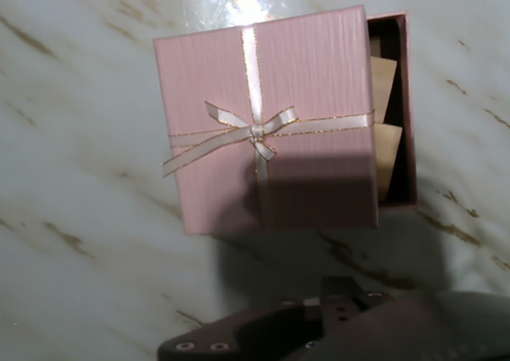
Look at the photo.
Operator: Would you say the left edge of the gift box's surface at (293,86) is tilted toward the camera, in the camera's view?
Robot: No.
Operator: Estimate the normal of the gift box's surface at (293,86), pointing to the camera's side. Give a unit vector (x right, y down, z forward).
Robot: x=-0.22, y=0.22, z=-0.95
